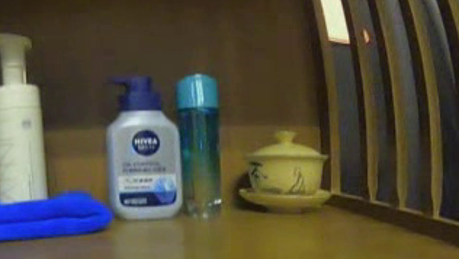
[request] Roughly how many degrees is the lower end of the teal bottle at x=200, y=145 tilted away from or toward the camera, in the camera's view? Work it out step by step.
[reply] Ends: lower x=204, y=216; upper x=194, y=74
Axis, upper to lower (right, down, forward): [0.03, 1.00, 0.01]
Result: away by 3 degrees
